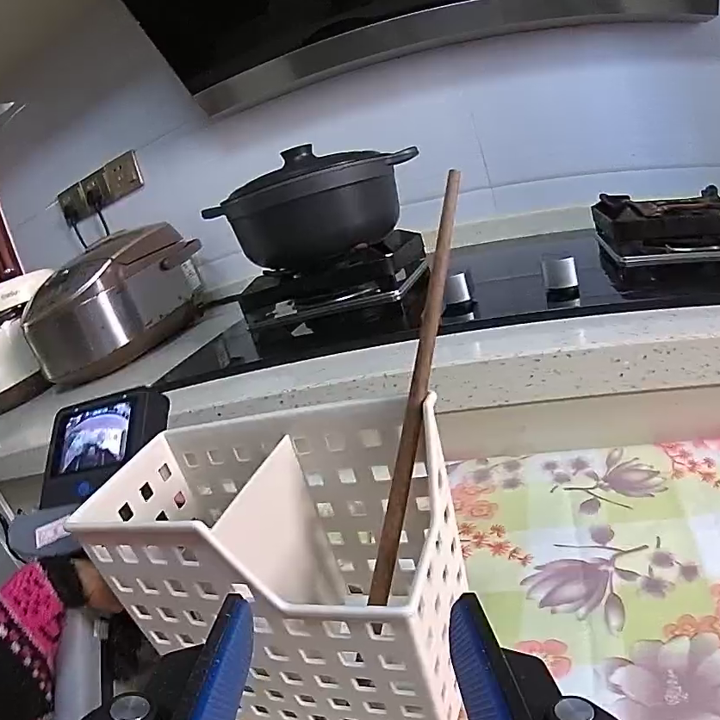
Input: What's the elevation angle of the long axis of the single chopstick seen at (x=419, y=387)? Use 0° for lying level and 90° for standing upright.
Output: 58°
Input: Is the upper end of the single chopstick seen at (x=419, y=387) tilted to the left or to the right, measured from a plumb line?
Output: Right
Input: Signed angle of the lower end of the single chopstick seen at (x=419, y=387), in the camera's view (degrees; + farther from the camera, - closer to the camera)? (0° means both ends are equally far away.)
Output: 0
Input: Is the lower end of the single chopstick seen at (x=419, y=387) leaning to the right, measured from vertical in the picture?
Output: No
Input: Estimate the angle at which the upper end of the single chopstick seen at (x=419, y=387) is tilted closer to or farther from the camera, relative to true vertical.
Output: 22° farther
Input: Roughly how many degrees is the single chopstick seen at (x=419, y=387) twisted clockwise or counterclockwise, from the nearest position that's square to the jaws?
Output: 9° CW
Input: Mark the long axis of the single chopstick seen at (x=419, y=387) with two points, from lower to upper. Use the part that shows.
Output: (x=377, y=606) and (x=454, y=169)
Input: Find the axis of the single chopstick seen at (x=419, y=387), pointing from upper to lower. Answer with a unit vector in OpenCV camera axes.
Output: (-0.17, 0.99, -0.04)
